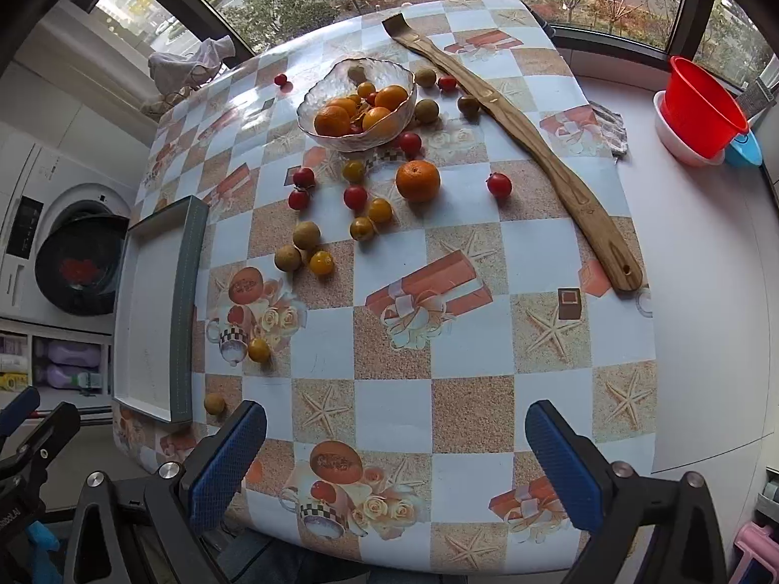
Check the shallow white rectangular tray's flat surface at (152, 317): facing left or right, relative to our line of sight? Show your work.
Normal (right, down, forward): [-0.28, -0.21, -0.94]
Result: Left.
